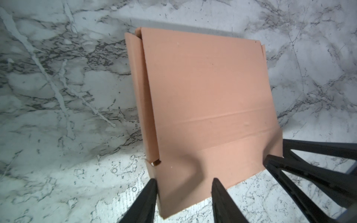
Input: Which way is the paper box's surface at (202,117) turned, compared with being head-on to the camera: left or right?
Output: right
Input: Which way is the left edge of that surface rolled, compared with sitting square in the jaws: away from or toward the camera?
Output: toward
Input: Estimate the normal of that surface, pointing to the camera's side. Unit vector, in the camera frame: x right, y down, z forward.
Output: (0.34, -0.14, -0.93)
